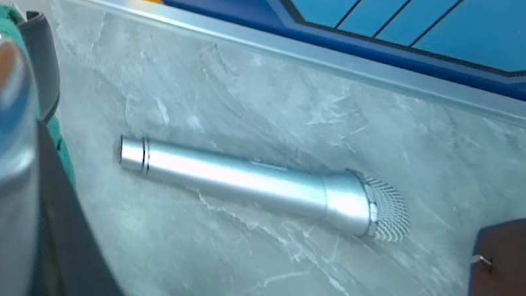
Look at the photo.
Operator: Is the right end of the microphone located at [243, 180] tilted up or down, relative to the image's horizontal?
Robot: down
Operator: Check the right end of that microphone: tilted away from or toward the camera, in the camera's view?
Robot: away
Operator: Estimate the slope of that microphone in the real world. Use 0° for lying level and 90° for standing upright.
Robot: 4 degrees
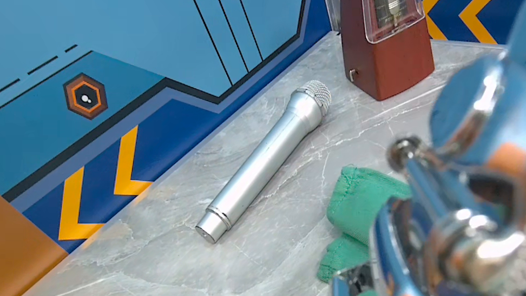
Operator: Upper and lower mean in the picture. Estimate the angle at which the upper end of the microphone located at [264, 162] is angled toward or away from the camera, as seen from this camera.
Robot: away by 29 degrees
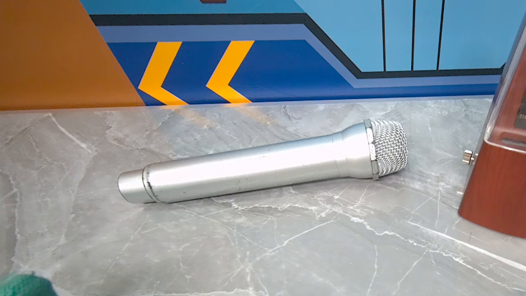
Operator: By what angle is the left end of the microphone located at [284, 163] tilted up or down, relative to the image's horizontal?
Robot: down by 10 degrees
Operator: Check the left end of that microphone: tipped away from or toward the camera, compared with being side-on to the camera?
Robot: away
